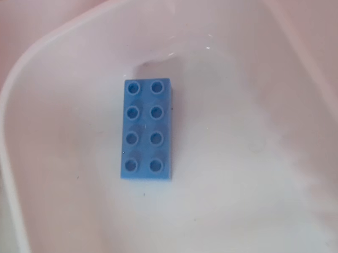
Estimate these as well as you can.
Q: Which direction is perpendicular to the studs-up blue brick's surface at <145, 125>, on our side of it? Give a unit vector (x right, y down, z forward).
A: (-0.08, -0.21, -0.97)
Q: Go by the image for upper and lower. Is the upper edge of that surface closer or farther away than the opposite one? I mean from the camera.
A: farther away
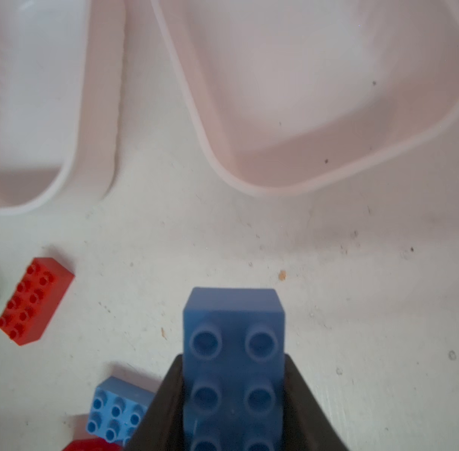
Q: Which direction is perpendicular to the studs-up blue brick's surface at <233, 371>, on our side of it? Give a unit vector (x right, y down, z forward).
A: (-0.05, 0.08, -1.00)
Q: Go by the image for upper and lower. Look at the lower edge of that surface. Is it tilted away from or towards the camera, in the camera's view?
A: away from the camera
